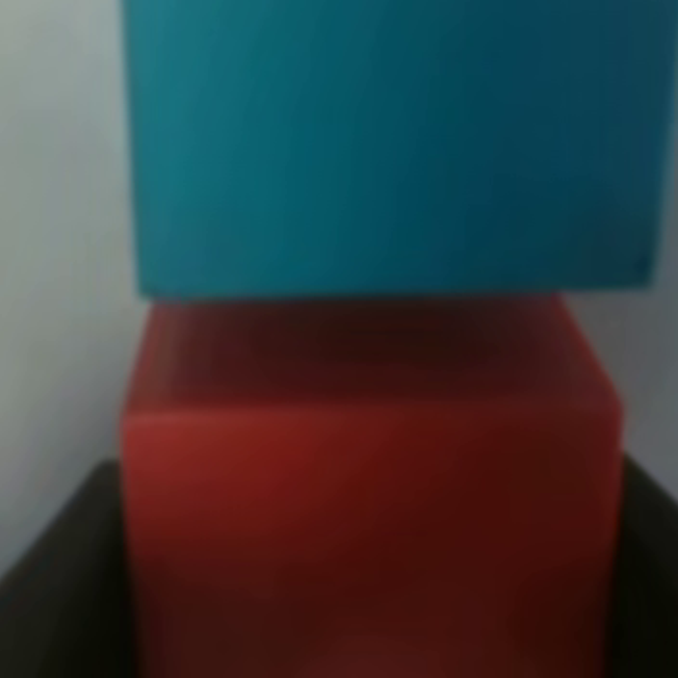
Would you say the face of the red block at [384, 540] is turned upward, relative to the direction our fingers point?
Yes.

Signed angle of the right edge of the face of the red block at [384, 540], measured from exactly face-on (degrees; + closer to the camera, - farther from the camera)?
-8

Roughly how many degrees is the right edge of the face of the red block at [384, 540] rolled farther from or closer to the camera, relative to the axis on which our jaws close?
2 degrees farther.

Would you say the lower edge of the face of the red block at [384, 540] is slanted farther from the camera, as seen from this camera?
Yes.

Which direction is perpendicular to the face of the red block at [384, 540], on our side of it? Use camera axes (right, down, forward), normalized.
(0.10, 0.32, -0.94)

